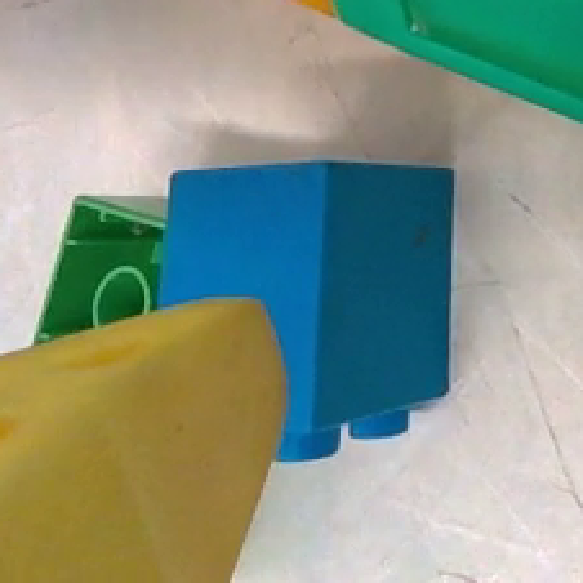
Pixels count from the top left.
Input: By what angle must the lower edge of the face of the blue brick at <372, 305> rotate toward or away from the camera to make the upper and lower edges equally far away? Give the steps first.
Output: Normal (right, down, forward): (0.68, 0.02, -0.73)
Result: Turn it 2° toward the camera.
